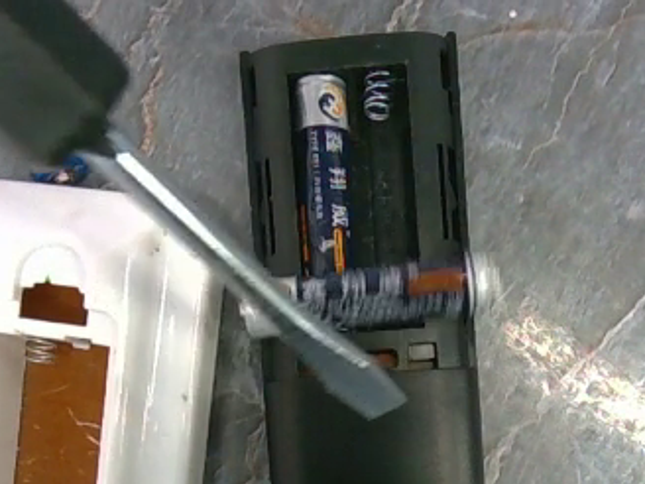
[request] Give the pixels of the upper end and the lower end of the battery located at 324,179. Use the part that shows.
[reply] 325,75 and 324,276
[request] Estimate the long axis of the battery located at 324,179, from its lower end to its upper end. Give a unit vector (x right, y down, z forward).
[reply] x=0.01, y=-0.96, z=0.26
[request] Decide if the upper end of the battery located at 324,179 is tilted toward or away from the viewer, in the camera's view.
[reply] Away
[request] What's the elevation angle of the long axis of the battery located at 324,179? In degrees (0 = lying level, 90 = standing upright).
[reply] 2°
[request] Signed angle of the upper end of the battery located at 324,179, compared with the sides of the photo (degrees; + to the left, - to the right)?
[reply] 0
